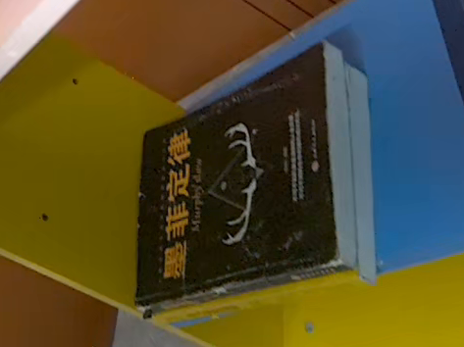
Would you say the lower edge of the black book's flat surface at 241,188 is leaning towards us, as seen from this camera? Yep.
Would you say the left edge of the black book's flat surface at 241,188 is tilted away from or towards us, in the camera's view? Away.
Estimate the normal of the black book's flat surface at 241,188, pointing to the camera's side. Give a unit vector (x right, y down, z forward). (-0.74, -0.30, -0.60)
